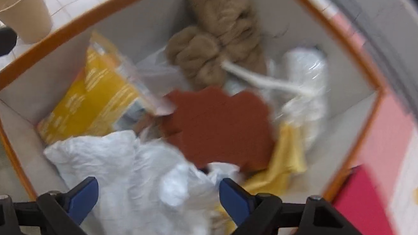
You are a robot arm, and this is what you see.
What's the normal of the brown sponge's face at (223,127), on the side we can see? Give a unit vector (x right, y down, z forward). [0.46, -0.15, -0.88]
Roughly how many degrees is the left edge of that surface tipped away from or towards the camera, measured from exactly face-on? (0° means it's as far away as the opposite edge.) Towards by 31 degrees.
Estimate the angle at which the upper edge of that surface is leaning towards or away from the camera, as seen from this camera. Away by 7 degrees.
